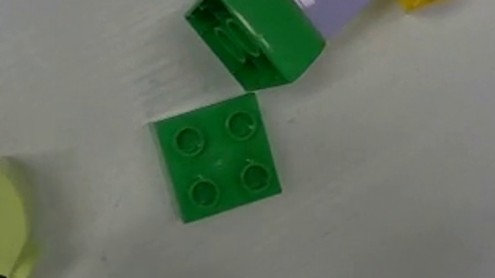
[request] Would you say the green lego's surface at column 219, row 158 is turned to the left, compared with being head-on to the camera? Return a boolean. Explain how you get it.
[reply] Normal (right, down, forward): (0.22, 0.07, -0.97)
Result: false
